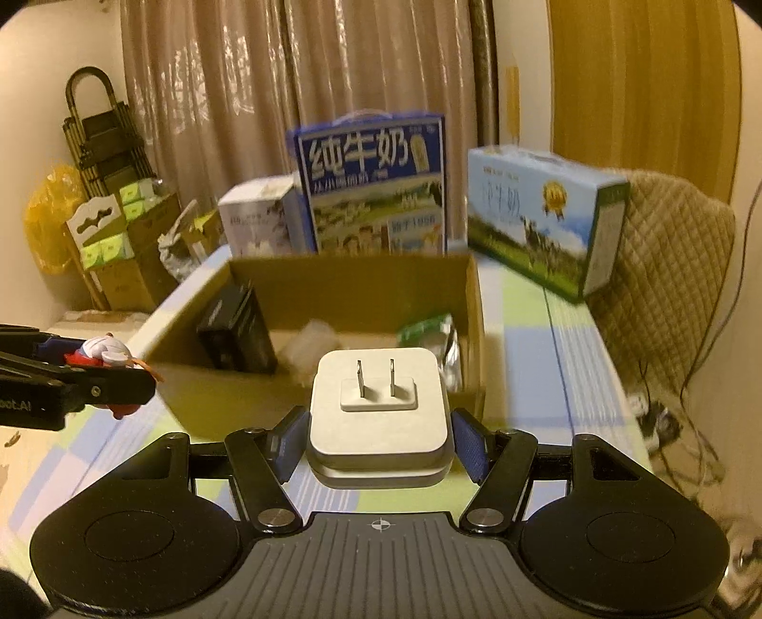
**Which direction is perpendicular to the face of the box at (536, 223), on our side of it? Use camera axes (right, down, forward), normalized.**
[-0.86, 0.34, -0.37]

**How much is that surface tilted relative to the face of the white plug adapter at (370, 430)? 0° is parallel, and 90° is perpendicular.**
87 degrees.

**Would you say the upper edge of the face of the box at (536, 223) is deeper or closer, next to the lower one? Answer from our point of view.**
Closer.

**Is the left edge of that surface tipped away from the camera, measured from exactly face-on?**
Yes.

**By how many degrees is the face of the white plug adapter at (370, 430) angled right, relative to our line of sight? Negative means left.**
-6

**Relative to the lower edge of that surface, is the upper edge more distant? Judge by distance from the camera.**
Yes.

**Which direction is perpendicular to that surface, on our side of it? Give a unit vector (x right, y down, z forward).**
[-0.07, -0.74, -0.67]

